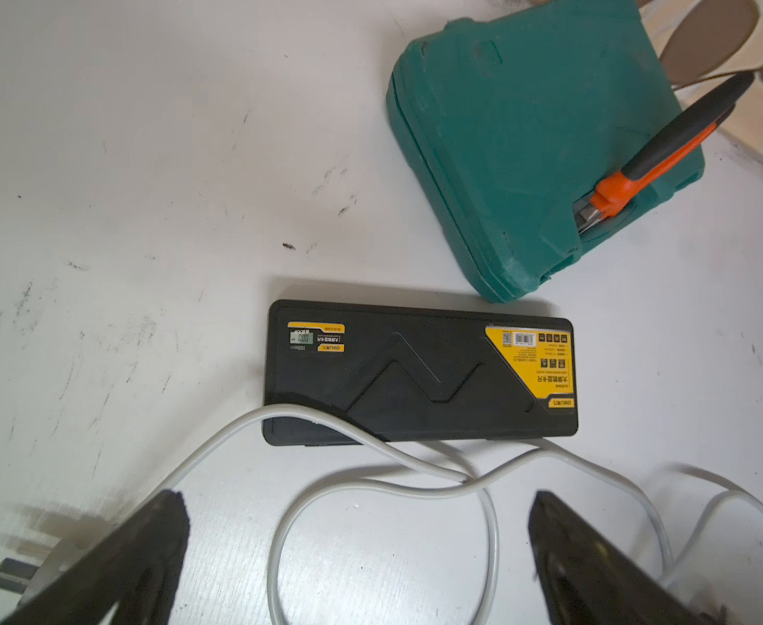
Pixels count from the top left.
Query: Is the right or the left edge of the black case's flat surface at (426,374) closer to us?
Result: The left edge
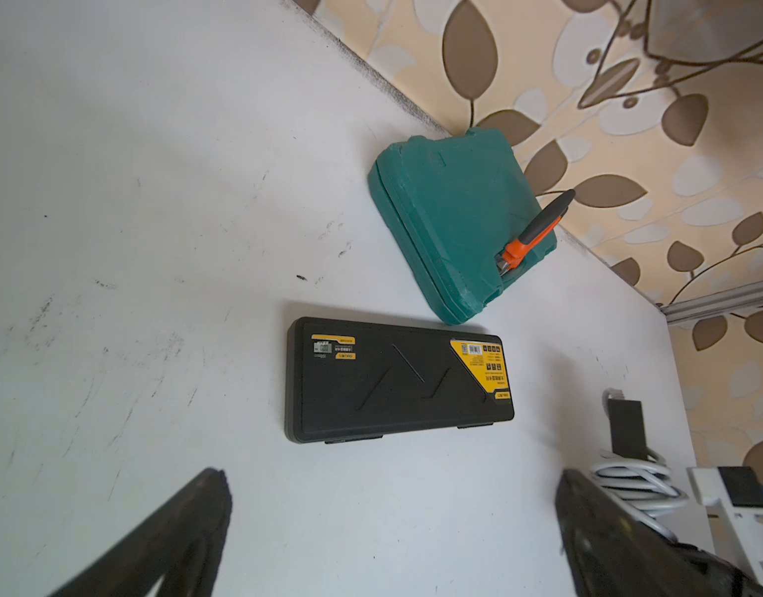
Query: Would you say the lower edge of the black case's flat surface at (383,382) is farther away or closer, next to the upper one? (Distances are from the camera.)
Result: Closer
